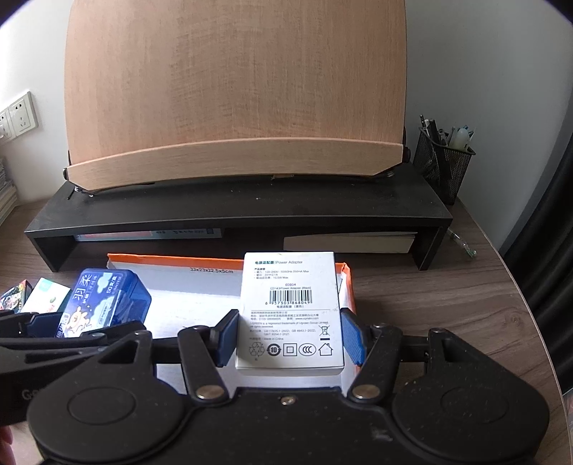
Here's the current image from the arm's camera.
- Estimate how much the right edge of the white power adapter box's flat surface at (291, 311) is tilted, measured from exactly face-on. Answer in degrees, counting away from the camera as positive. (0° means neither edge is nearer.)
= 0
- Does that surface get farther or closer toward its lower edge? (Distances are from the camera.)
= Closer.
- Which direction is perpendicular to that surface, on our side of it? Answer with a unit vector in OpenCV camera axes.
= [-0.02, -0.64, -0.77]
